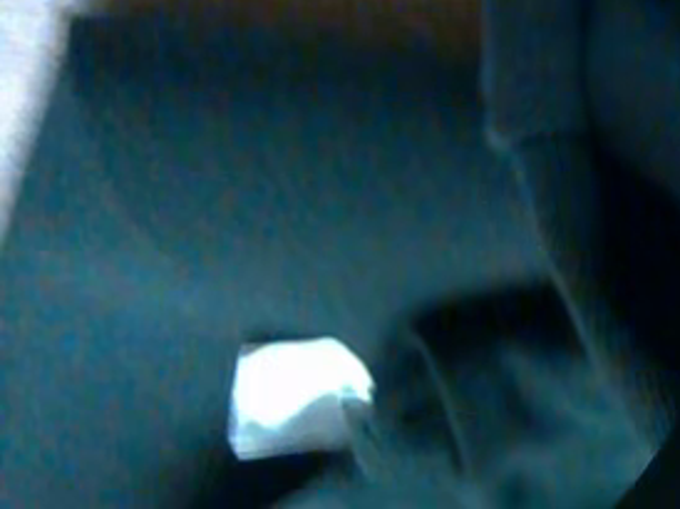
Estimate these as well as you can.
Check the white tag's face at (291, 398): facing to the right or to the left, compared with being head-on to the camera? Left
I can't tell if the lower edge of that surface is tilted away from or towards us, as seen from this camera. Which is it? Away
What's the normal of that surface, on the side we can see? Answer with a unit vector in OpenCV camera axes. (-0.29, 0.59, -0.75)
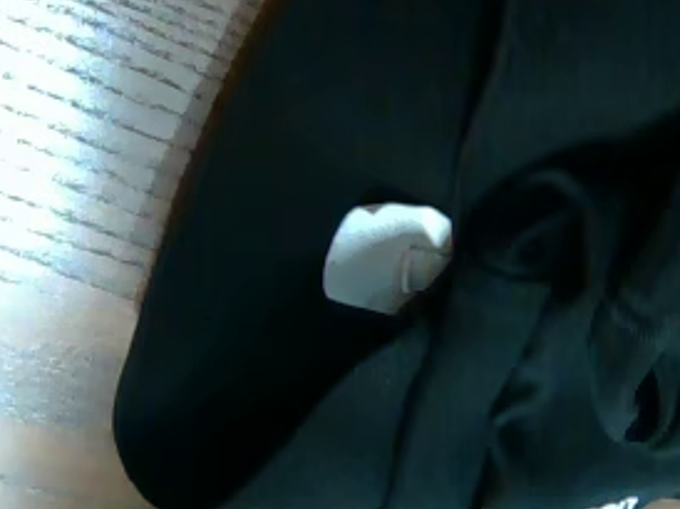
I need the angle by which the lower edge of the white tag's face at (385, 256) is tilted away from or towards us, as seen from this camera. 29° away
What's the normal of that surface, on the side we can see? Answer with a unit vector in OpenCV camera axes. (-0.01, 0.49, -0.87)
